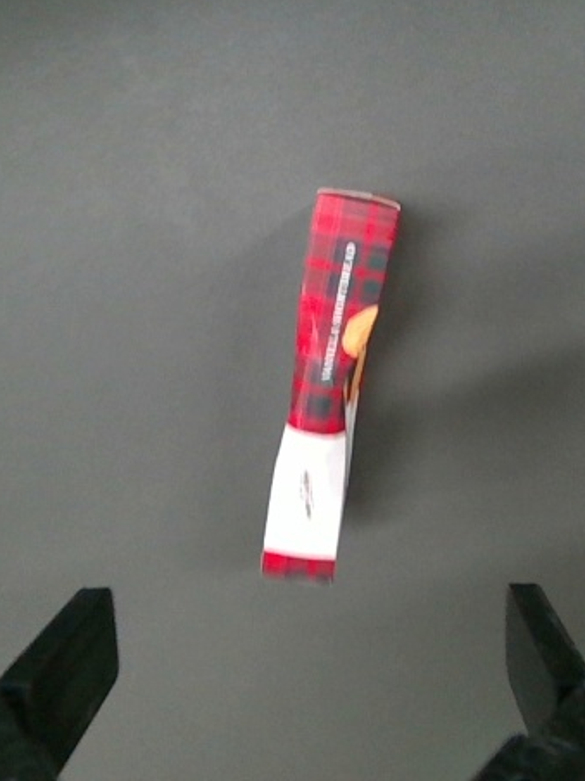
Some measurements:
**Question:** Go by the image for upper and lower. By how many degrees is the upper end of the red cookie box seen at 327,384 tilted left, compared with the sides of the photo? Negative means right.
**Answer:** -9

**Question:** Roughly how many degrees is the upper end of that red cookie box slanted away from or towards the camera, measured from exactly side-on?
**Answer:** 19 degrees towards.

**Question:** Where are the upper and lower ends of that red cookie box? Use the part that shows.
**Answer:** 357,192 and 298,579

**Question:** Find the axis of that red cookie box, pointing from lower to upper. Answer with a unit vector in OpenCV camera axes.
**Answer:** (0.13, -0.94, -0.31)

